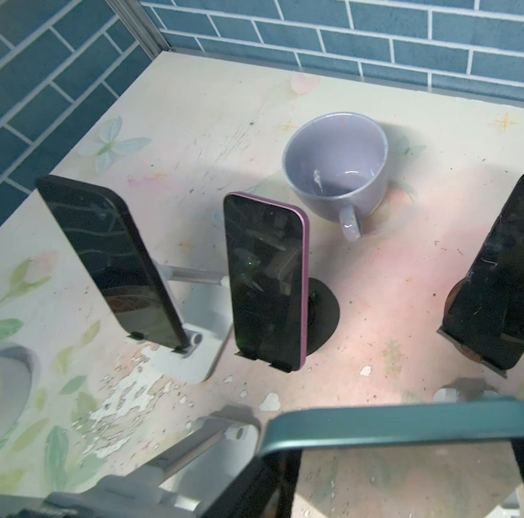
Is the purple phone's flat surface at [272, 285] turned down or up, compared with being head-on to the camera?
down
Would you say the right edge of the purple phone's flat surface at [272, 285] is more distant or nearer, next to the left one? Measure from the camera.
nearer
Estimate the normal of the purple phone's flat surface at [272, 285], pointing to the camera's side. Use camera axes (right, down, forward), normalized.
[-0.60, 0.34, -0.72]
